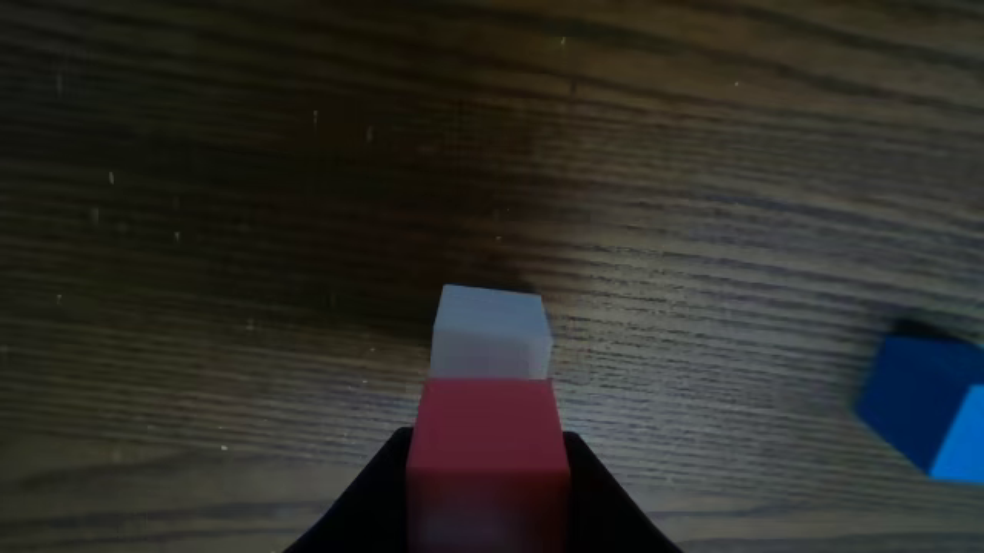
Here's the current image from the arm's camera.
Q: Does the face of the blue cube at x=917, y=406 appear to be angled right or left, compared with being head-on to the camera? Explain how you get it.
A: Normal (right, down, forward): (-0.99, -0.12, -0.02)
Result: left
